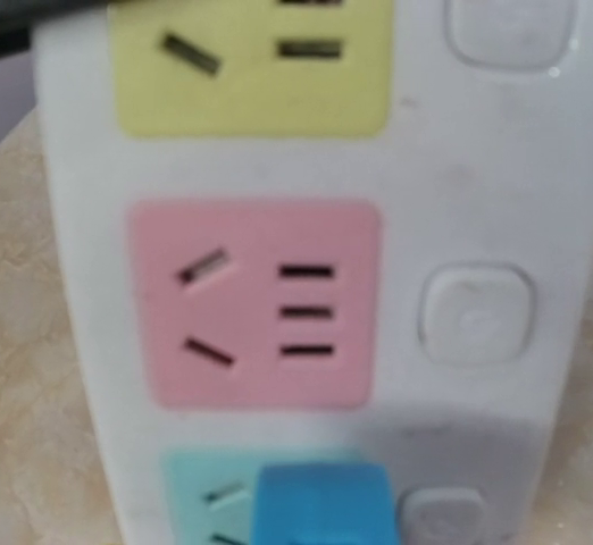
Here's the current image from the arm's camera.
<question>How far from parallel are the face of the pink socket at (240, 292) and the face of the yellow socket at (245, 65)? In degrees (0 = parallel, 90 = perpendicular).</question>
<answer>1 degree.</answer>
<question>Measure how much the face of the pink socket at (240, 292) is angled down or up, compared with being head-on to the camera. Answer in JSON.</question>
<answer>{"direction": "down", "degrees": 25}</answer>
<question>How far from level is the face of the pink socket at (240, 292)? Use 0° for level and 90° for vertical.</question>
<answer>55 degrees.</answer>
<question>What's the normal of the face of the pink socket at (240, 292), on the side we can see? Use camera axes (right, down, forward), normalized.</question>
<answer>x=-0.02, y=0.39, z=-0.92</answer>
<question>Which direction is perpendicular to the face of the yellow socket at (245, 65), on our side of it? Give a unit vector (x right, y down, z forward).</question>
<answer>x=-0.01, y=0.42, z=-0.91</answer>
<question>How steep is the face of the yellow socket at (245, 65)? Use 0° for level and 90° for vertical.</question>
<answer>56 degrees.</answer>
